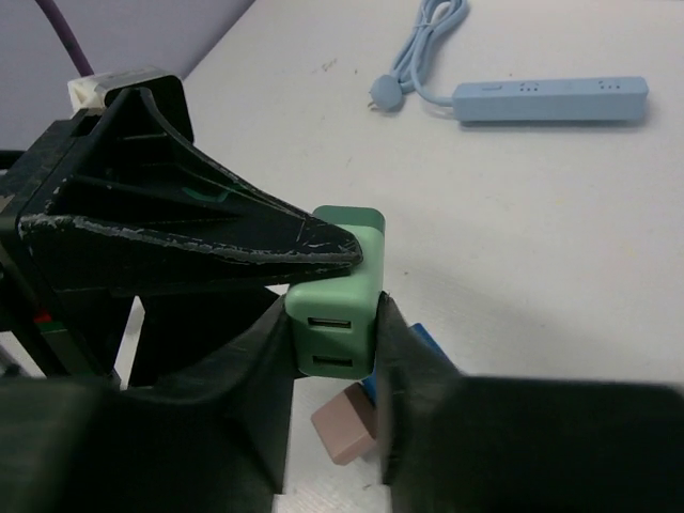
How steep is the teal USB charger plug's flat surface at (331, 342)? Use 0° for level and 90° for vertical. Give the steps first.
Normal (right, down, forward): [-0.15, 0.61, -0.78]
Up: [-0.31, -0.47, -0.83]
Result: 66°
